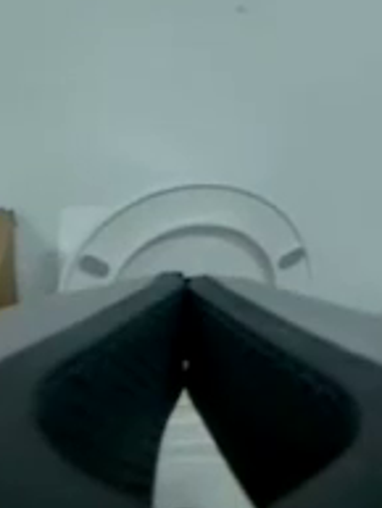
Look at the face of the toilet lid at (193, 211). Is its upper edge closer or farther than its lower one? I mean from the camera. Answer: closer
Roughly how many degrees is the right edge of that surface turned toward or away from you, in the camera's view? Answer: 14 deg away from me
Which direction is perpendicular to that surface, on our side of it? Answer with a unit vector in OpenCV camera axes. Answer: x=0.23, y=0.41, z=-0.88
